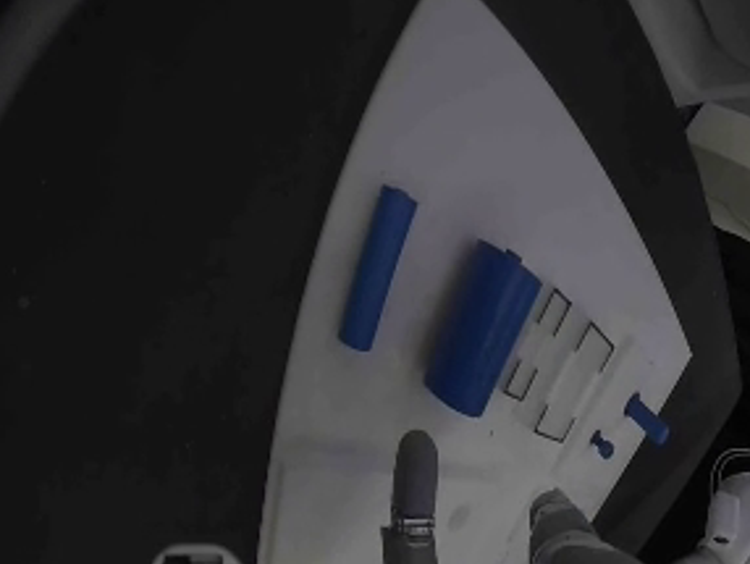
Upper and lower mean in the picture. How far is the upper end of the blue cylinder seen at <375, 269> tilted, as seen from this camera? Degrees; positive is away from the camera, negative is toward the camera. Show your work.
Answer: Ends: upper <402, 191>; lower <351, 347>
Axis, lower to upper (right, down, forward): [0.35, -0.93, -0.12]
Result: -6
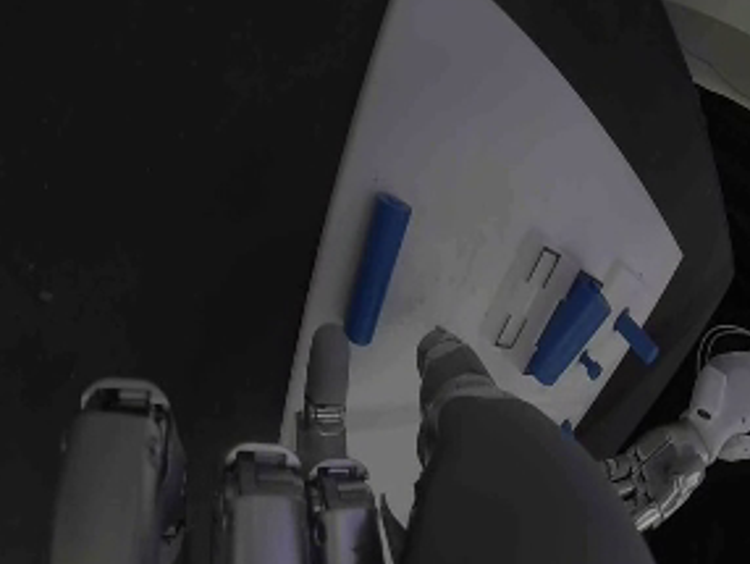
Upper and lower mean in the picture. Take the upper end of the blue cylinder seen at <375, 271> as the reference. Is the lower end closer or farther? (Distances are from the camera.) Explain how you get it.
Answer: Ends: lower <355, 343>; upper <396, 198>
Axis, upper to lower (right, down, forward): [-0.31, 0.88, 0.37]
Result: farther
